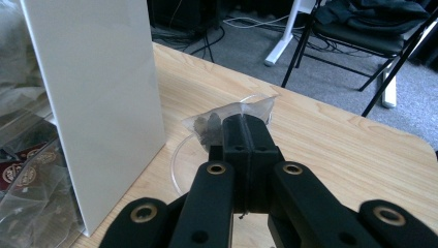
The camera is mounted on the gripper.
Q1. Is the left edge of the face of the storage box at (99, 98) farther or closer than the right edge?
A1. Closer.

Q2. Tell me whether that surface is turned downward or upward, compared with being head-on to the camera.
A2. Down.

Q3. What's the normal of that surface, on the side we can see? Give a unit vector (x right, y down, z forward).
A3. (0.91, 0.36, -0.22)

